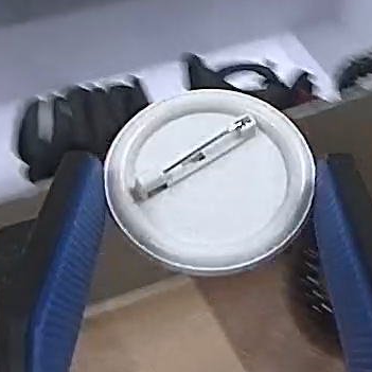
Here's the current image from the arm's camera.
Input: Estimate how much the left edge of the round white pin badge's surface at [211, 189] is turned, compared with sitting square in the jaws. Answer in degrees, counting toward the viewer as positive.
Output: 1
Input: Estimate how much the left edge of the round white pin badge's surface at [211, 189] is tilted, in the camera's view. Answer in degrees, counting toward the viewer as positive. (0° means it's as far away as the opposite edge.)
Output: 2
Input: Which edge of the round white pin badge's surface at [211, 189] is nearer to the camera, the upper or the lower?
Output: the lower edge
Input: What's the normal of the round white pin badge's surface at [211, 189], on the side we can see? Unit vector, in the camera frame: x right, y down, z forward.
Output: x=0.00, y=-0.37, z=-0.93
